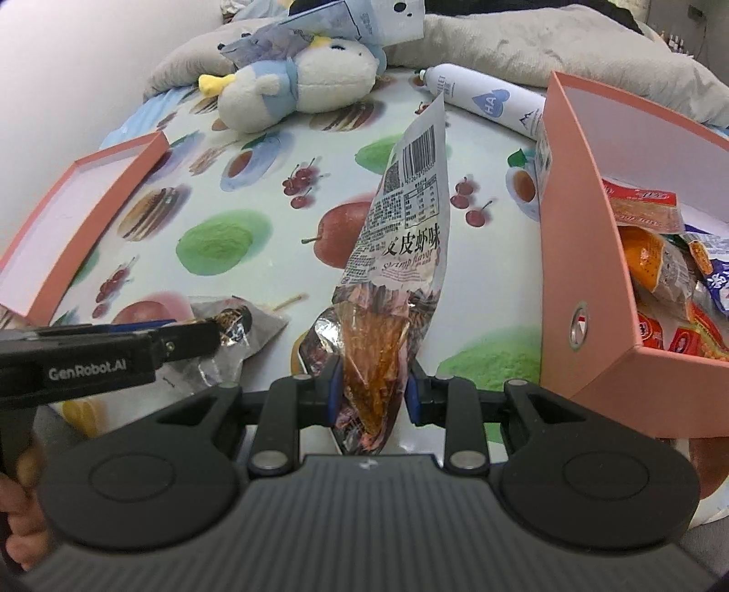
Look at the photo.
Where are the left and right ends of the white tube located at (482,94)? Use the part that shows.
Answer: (420,71) and (542,123)
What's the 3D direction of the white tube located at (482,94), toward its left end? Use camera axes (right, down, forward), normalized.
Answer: x=-0.70, y=-0.60, z=0.40
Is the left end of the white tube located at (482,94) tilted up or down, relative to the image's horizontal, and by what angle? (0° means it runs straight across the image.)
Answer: Up by 23°
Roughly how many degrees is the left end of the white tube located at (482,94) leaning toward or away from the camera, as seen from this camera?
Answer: Away from the camera by 25°
